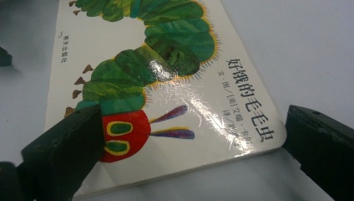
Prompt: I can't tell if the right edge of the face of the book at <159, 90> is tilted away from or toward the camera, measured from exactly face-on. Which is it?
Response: Toward.

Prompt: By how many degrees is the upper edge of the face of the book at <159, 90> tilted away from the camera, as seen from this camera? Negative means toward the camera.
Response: 28

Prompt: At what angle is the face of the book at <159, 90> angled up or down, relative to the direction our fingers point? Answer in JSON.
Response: {"direction": "up", "degrees": 42}

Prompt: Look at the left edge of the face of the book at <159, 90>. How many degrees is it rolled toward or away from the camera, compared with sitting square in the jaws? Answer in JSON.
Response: {"direction": "away", "degrees": 5}

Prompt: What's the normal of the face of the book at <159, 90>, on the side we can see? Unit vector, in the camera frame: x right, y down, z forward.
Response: (-0.08, -0.41, -0.91)

